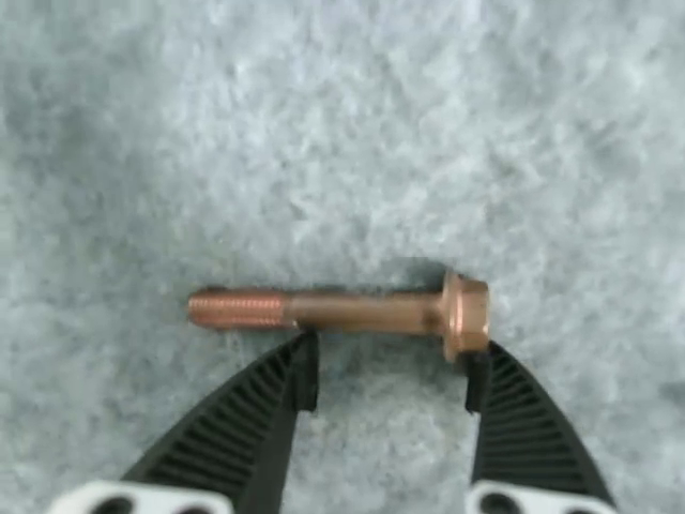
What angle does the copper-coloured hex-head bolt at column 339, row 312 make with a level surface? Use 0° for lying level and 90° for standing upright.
4°

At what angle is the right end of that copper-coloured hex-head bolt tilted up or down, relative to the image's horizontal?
3° down

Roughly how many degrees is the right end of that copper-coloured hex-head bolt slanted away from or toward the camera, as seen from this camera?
17° toward the camera

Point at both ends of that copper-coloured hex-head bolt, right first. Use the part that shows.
column 488, row 319 and column 188, row 306

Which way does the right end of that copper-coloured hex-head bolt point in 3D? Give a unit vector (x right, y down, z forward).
(0.96, 0.01, -0.27)

